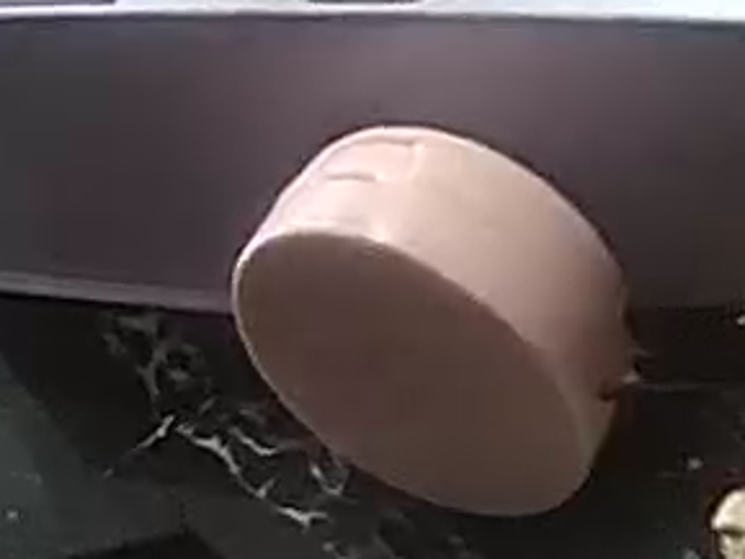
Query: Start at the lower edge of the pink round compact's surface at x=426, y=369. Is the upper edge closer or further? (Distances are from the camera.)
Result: closer
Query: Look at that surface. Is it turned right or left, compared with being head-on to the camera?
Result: left
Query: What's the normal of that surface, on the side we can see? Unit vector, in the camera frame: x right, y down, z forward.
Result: [-0.48, 0.68, -0.56]
